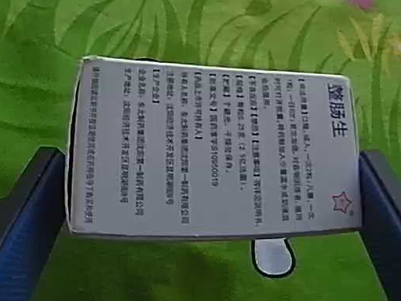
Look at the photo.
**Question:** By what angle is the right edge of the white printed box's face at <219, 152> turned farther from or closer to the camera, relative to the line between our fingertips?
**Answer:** 12 degrees farther.

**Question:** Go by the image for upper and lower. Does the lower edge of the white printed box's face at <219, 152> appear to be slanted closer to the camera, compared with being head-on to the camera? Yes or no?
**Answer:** Yes.

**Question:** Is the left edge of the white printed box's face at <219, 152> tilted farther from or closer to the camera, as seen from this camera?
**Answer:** Closer.

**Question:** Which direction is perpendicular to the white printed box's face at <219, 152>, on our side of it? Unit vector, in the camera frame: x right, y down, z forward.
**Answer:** [0.22, -0.20, -0.96]

